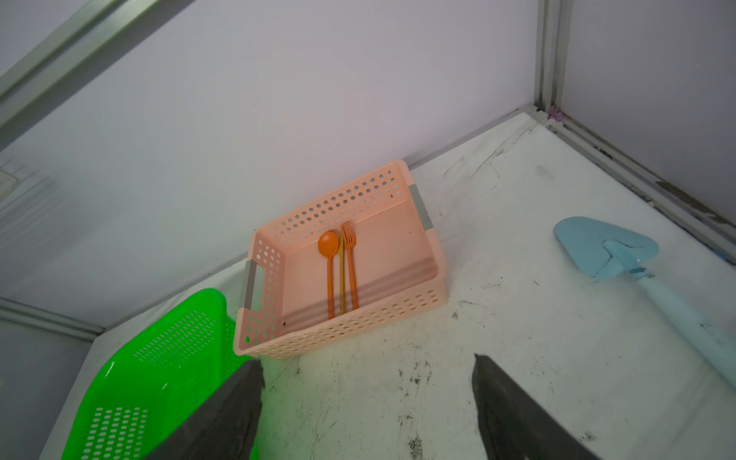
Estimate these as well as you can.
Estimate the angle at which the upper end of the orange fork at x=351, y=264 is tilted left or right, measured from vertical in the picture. Left by 5°.
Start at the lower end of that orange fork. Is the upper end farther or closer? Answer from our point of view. Farther.
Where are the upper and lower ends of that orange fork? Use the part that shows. x=347, y=221 and x=355, y=309
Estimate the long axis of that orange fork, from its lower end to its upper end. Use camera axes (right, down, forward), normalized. [-0.12, -0.77, 0.63]
